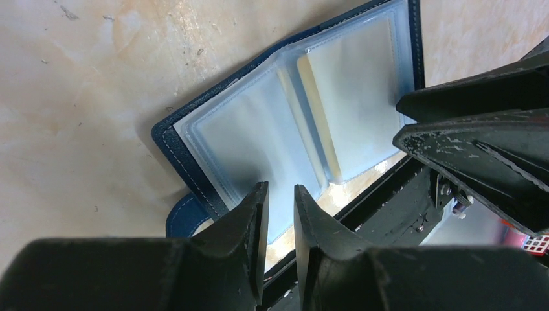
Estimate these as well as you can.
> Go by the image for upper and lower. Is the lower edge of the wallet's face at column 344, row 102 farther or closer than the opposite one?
farther
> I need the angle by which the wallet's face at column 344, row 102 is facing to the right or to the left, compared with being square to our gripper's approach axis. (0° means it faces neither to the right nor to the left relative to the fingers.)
29° right
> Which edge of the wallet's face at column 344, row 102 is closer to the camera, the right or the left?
left
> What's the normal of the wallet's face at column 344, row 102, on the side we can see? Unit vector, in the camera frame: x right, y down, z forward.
(0.44, 0.40, -0.80)
